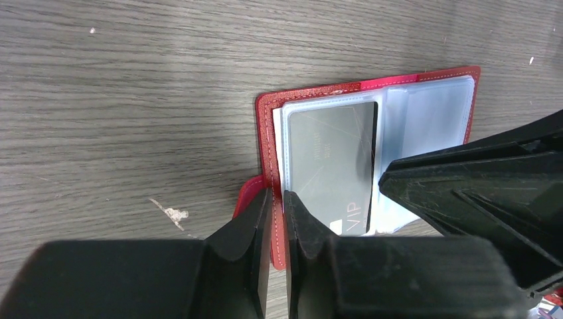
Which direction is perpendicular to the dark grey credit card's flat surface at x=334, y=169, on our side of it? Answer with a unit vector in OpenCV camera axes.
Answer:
(0.39, 0.29, -0.88)
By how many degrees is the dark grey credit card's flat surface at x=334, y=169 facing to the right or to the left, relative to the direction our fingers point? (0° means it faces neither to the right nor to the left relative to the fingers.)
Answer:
26 deg to the right.
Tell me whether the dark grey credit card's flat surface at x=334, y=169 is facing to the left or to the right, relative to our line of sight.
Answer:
To the right.
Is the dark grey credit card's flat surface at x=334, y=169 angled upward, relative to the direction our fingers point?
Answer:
Yes.
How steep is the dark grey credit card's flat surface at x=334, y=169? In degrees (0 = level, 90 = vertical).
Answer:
2 deg.
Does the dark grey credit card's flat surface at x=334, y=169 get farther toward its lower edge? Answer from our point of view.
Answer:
Yes.
